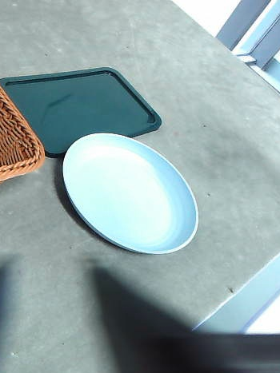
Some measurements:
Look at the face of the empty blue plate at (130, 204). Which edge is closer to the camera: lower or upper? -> Lower.
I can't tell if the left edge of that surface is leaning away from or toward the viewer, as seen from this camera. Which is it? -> Toward.
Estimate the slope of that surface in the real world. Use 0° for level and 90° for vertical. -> 1°.
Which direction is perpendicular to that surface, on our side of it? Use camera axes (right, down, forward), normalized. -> x=0.50, y=-0.59, z=-0.63
